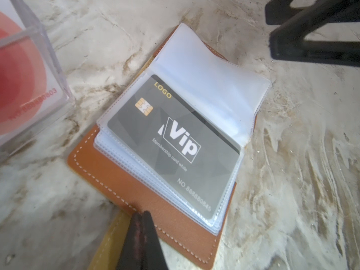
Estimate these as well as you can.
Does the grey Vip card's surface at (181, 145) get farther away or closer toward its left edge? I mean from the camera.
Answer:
Closer.
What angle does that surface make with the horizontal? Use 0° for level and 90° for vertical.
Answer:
3°.
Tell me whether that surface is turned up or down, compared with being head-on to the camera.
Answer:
Up.
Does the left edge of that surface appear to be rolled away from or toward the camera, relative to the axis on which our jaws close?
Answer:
Toward the camera.
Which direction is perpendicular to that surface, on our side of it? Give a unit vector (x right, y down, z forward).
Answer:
(0.44, -0.29, -0.85)
